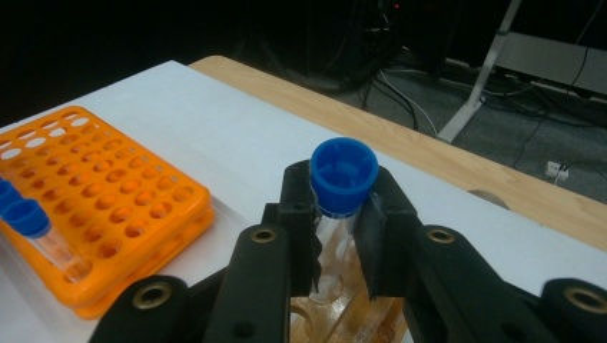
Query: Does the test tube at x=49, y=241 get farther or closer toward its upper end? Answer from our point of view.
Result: Closer
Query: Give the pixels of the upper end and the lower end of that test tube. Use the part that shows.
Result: x=13, y=203 and x=82, y=277
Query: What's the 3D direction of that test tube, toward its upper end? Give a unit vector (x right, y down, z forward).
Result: (0.09, -0.70, -0.71)
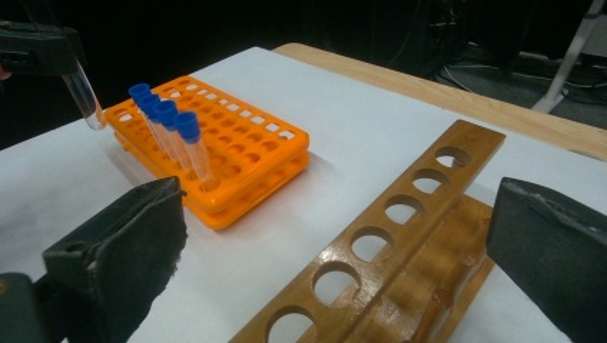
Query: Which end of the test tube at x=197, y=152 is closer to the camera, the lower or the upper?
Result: Upper
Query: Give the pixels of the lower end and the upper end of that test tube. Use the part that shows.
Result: x=211, y=190 and x=182, y=112
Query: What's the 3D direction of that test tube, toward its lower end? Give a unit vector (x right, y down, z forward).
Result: (0.02, 0.67, 0.75)
